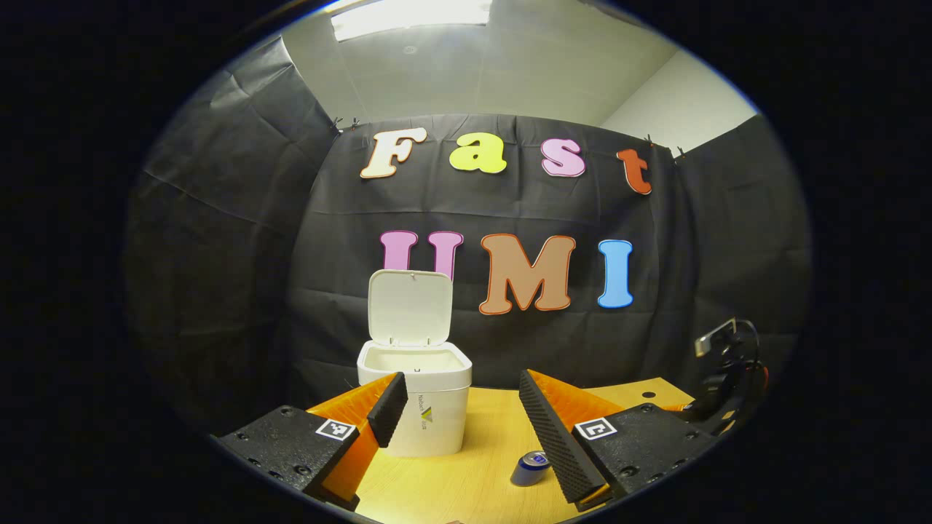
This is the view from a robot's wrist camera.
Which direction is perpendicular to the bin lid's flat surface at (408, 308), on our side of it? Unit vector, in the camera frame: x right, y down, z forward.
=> [0.31, 0.05, -0.95]
